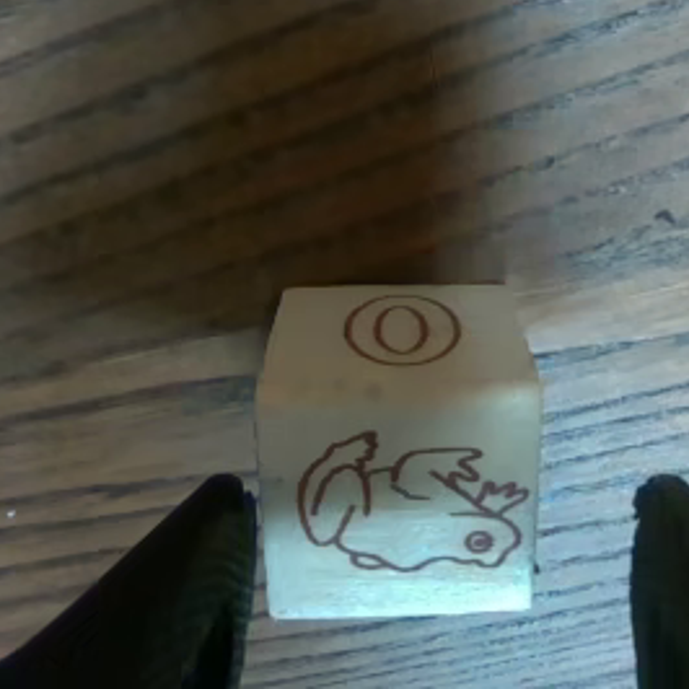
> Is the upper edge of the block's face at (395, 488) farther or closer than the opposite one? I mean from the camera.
closer
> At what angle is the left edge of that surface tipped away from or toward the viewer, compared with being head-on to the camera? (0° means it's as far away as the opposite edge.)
0 deg
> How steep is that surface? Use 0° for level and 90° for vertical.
3 deg
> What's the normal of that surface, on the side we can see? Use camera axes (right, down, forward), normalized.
(-0.06, 0.38, -0.92)
